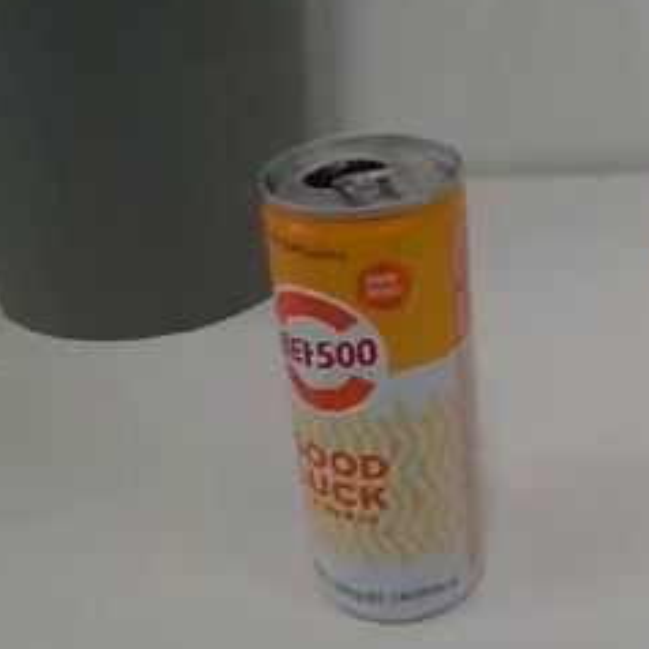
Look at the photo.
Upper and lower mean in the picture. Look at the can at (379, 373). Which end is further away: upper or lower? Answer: The lower end
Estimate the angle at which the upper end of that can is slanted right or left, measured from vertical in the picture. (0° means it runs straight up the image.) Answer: 5 degrees left
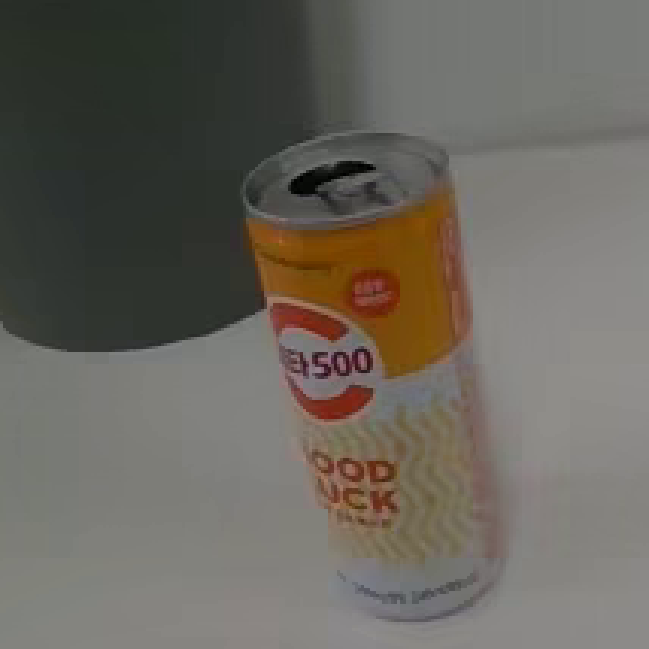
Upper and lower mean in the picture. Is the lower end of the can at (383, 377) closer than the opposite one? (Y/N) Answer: N
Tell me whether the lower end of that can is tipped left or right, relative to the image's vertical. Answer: Right
